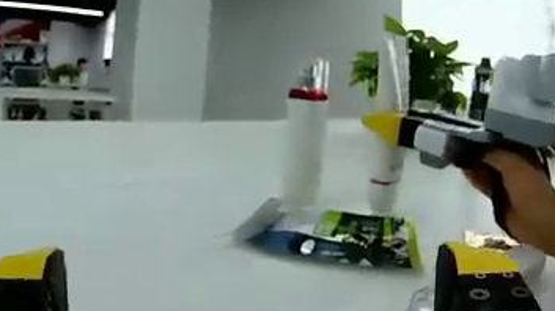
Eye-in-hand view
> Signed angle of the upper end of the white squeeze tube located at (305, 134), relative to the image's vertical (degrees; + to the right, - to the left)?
6
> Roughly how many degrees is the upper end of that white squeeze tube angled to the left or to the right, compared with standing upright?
0 deg
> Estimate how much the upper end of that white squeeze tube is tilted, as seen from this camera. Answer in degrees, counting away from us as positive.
-7
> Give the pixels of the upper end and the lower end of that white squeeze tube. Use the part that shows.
(312, 59) and (296, 209)
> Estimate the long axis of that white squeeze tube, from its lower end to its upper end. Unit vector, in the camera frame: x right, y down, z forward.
x=0.09, y=-0.98, z=-0.19
